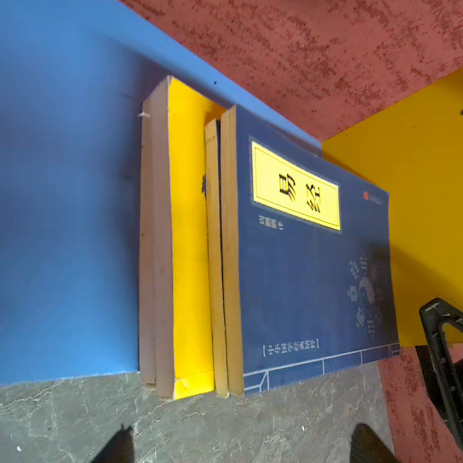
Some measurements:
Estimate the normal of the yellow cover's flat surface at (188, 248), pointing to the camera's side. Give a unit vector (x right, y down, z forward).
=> x=0.77, y=-0.21, z=-0.61
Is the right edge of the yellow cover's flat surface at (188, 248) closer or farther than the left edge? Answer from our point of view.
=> Farther.
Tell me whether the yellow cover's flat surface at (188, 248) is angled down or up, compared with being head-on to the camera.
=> Up.
